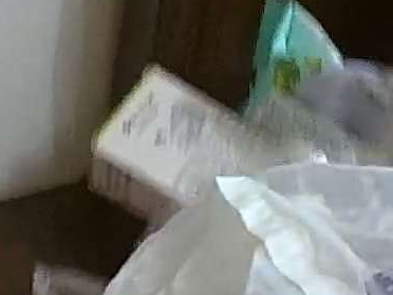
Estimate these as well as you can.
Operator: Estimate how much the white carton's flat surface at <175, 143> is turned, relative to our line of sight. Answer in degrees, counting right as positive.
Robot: 10
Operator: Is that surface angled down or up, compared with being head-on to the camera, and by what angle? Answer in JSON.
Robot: {"direction": "up", "degrees": 31}
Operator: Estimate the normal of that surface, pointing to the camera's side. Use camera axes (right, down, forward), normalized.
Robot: x=0.18, y=-0.50, z=-0.84
